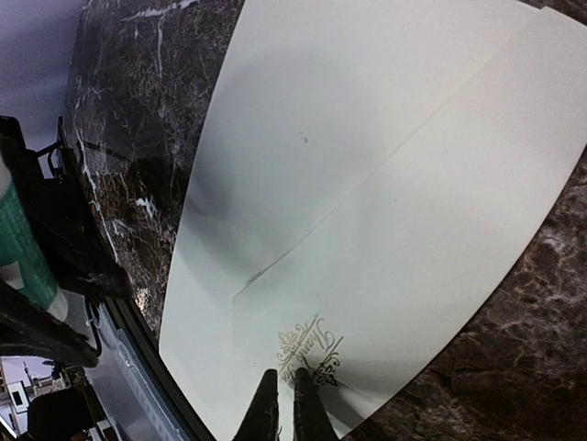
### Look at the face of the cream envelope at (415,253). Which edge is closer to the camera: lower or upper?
Upper.

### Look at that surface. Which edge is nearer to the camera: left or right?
Right.

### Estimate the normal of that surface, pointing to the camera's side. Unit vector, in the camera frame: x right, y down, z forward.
(-0.65, 0.10, -0.75)

